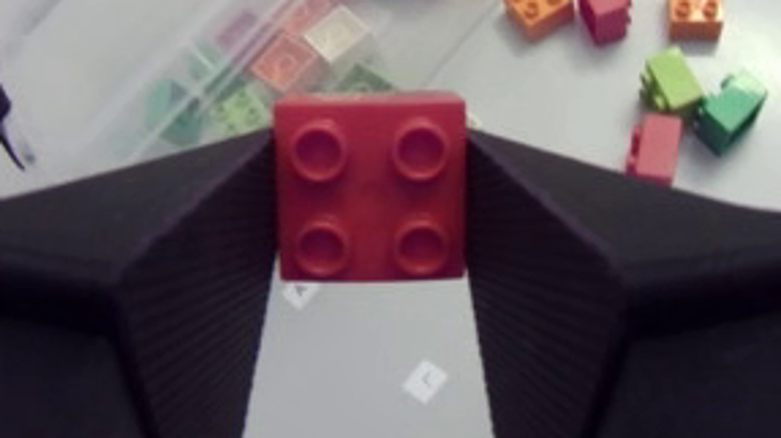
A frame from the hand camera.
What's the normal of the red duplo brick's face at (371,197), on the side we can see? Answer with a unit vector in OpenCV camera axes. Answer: x=0.03, y=0.26, z=-0.96
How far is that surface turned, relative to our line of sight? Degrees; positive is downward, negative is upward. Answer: 13
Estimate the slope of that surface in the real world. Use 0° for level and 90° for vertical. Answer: 38°
